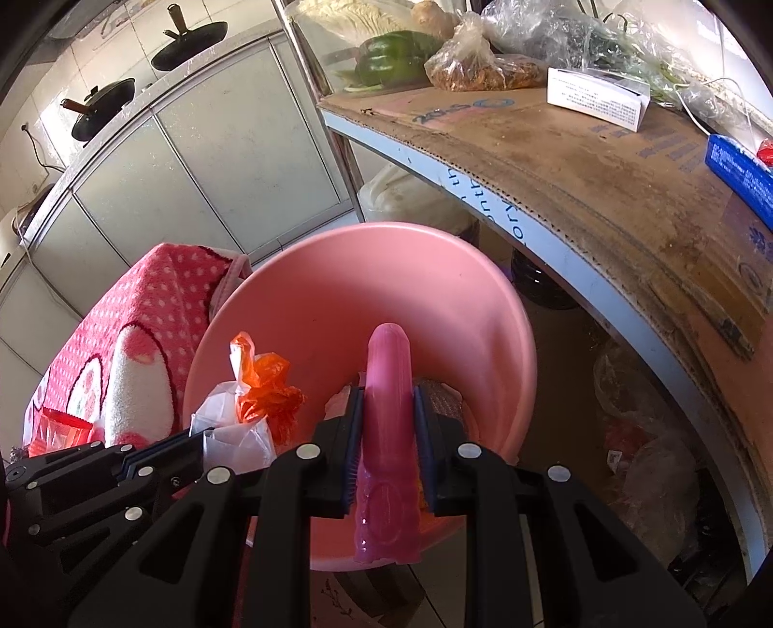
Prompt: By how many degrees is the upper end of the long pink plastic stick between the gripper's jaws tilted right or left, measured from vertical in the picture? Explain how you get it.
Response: Ends: upper column 390, row 323; lower column 388, row 564
Result: 0°.

